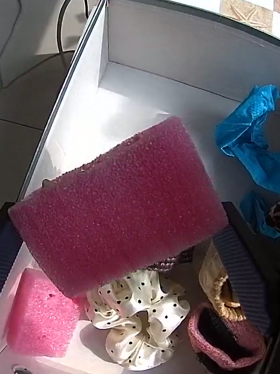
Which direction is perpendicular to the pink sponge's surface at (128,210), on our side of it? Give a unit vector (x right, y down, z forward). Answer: x=0.01, y=0.23, z=-0.97
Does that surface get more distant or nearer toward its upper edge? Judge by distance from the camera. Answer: Nearer
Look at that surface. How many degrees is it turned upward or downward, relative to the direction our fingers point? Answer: 13° up
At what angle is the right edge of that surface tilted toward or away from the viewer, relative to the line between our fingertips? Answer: 4° toward
